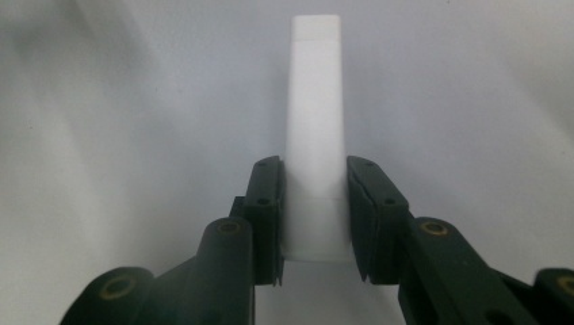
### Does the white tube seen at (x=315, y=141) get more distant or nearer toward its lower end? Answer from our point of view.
nearer

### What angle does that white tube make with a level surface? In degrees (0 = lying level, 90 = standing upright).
1 degree

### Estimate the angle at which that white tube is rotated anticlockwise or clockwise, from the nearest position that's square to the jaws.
1 degree clockwise

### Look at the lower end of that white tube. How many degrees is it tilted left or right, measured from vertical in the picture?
0 degrees

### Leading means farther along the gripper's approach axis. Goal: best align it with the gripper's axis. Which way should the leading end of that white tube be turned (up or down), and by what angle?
turn it 58 degrees down

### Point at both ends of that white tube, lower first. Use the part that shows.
(x=316, y=260) and (x=314, y=16)

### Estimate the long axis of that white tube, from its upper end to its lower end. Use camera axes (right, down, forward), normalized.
[-0.02, 0.97, -0.24]

